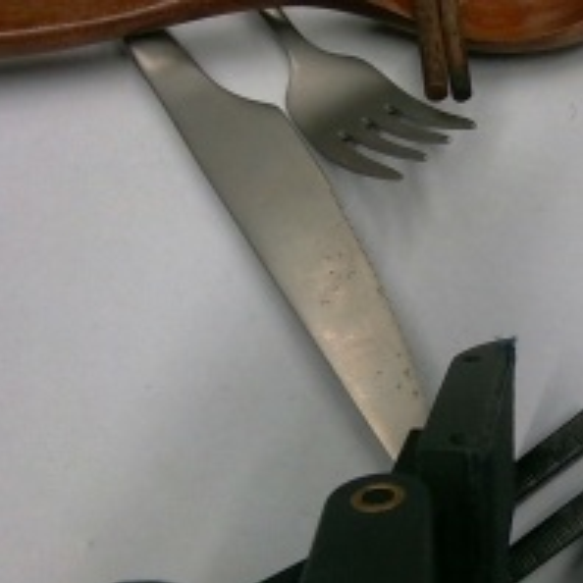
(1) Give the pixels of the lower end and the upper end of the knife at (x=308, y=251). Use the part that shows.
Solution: (x=424, y=436) and (x=165, y=24)
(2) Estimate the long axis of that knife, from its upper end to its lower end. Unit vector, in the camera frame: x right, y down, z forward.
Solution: (0.41, 0.73, -0.54)
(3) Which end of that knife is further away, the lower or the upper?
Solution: Upper
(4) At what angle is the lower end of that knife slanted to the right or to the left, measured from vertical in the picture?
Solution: Right by 32 degrees
